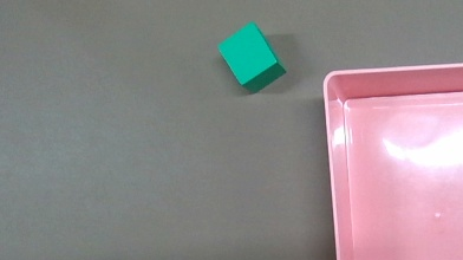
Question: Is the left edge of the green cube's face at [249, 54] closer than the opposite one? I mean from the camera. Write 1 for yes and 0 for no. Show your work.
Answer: Normal (right, down, forward): x=-0.32, y=-0.05, z=-0.95
Result: 0

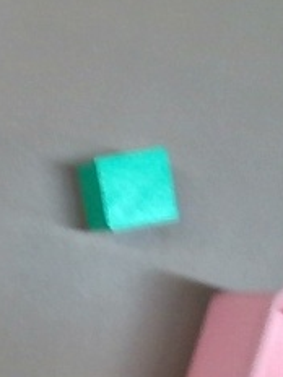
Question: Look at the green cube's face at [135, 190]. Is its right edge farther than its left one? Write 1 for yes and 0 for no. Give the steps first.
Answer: Normal (right, down, forward): x=0.34, y=-0.07, z=-0.94
Result: 1

